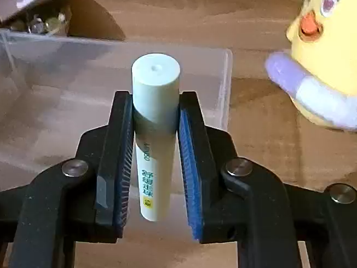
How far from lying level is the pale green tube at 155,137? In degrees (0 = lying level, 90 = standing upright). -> 86°.
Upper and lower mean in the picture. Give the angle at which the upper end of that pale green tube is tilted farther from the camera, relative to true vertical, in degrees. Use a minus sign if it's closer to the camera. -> 1
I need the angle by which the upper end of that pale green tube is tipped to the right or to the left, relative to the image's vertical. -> 0°.
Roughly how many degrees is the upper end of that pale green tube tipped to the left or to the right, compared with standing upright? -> Right by 4°.
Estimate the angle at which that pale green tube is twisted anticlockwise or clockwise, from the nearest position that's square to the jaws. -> 0°.
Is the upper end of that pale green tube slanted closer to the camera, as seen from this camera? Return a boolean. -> True
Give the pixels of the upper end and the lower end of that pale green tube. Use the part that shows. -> 155,52 and 154,222
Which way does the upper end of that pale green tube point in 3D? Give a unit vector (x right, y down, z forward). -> x=0.04, y=-0.68, z=-0.74
